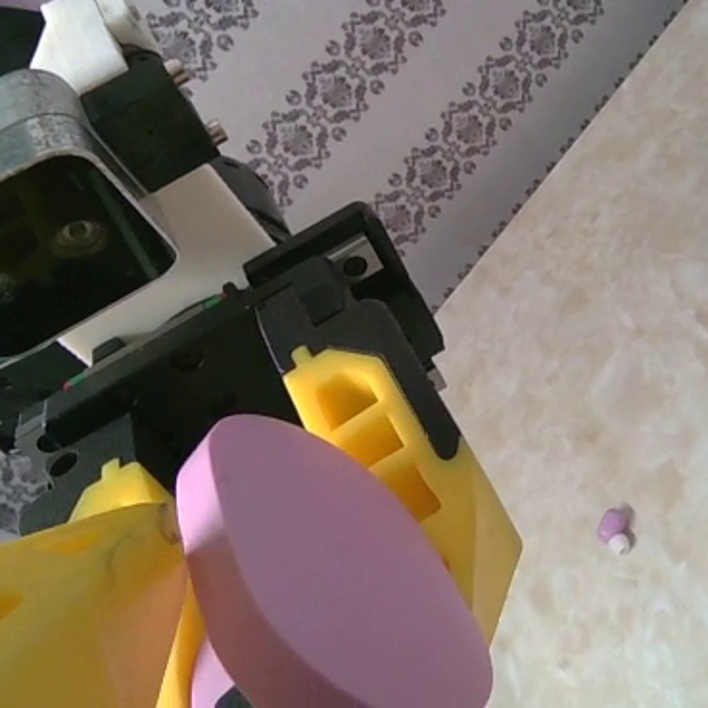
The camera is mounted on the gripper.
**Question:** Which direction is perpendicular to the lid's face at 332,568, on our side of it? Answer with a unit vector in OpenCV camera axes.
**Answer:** (0.60, -0.67, -0.42)

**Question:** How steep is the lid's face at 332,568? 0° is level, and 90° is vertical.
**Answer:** 87 degrees.

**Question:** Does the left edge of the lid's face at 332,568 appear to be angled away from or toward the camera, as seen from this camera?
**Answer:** Toward the camera.

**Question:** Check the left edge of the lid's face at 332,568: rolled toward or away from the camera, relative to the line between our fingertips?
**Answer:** Toward the camera.

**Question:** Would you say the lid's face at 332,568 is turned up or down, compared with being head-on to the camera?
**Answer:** Up.

